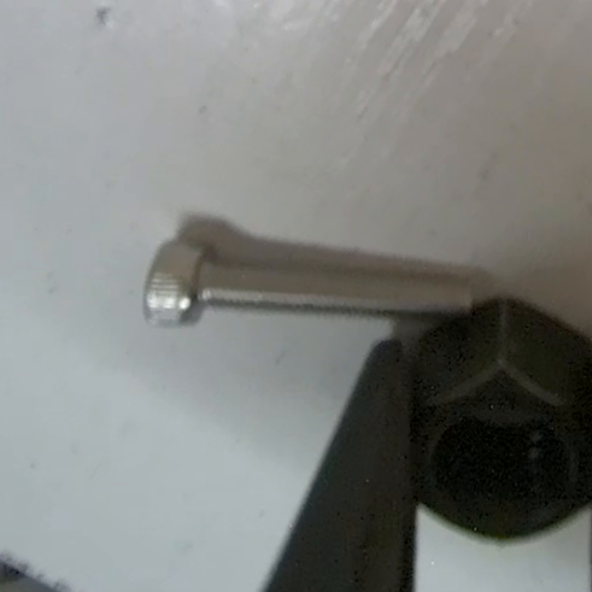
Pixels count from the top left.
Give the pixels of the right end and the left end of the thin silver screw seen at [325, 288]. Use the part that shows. [492, 294] and [145, 282]
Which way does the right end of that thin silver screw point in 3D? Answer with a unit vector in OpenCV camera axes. (0.98, 0.08, -0.16)
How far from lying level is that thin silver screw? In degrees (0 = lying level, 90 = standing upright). 4 degrees.
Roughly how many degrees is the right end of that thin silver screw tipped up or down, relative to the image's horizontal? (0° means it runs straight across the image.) Down by 2 degrees.
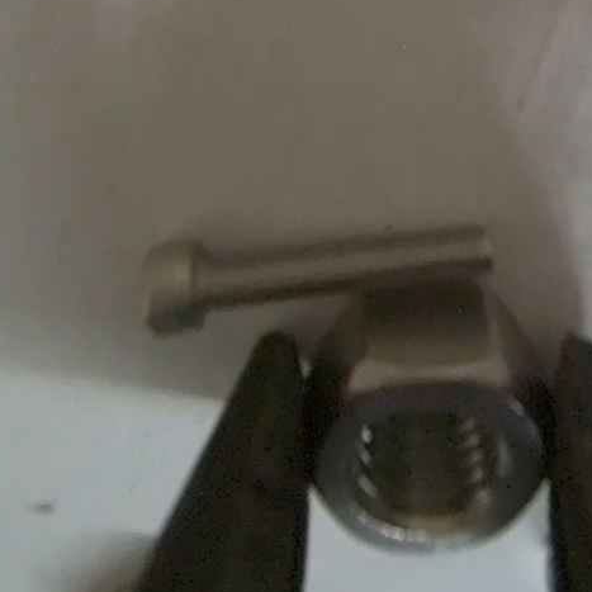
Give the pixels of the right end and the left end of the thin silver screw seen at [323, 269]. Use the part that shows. [491, 246] and [143, 293]
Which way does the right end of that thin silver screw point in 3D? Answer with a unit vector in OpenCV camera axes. (0.98, -0.09, -0.15)
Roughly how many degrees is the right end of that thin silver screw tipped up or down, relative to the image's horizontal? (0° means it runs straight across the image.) Up by 8 degrees.
